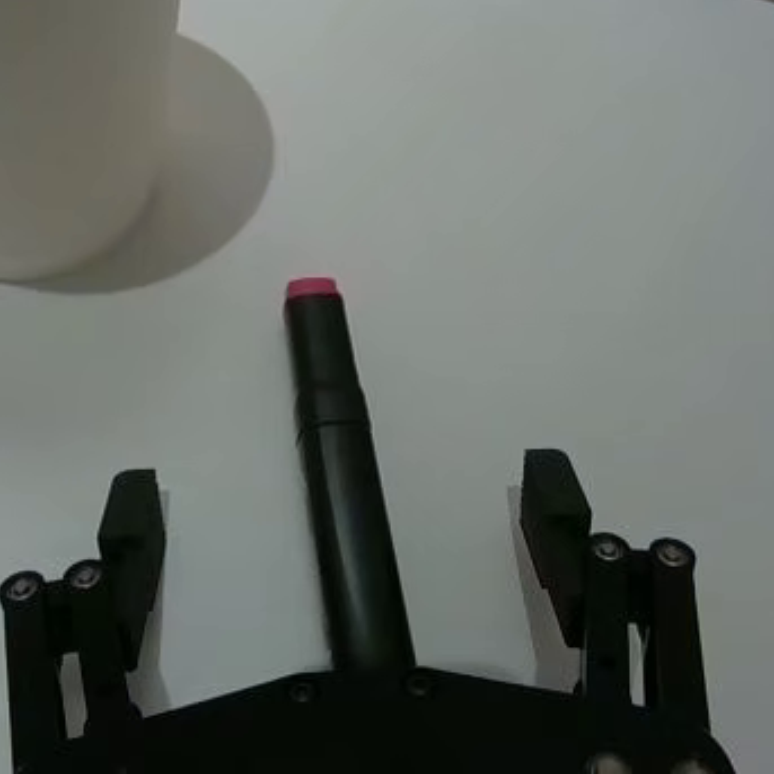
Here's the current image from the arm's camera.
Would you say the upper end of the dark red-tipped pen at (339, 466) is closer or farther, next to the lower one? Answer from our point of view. farther
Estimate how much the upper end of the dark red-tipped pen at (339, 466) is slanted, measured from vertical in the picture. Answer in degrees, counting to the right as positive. -9
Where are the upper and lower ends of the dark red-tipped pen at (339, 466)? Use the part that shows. (309, 277) and (373, 675)
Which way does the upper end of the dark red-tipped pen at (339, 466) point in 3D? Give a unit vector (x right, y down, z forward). (-0.18, -0.90, 0.40)
